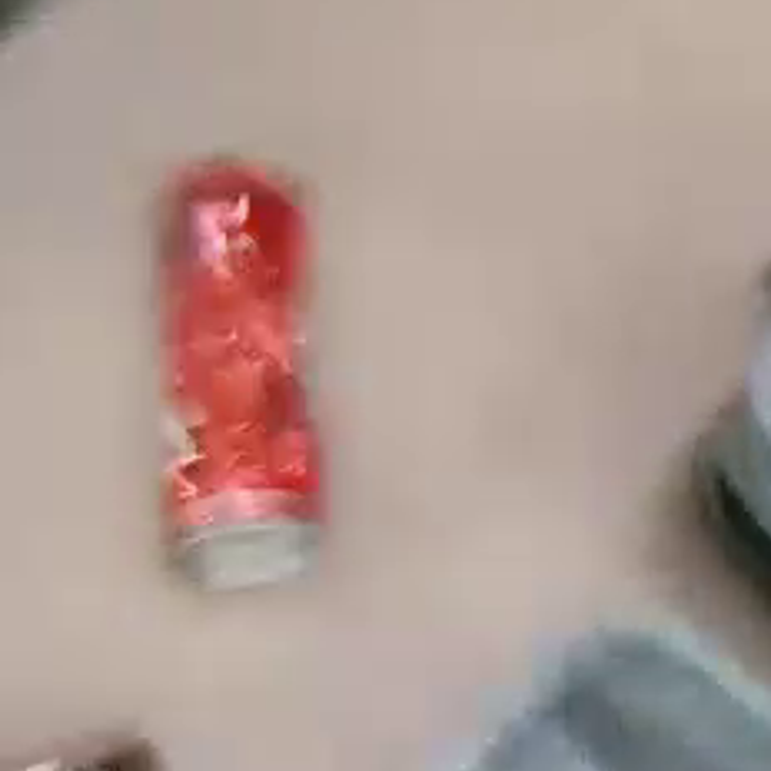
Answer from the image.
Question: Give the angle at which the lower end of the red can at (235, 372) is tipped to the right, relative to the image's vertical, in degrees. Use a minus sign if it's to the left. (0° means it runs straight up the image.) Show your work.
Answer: Ends: lower (248, 584); upper (239, 159)
Result: 1

